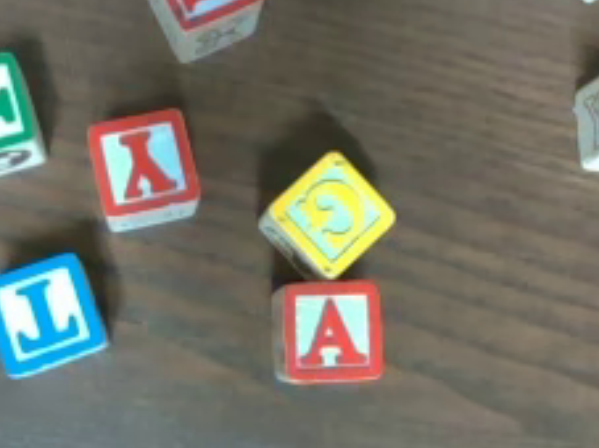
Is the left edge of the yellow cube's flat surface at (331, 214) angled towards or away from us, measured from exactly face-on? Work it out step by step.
Normal (right, down, forward): [0.15, -0.14, -0.98]
Result: Towards.
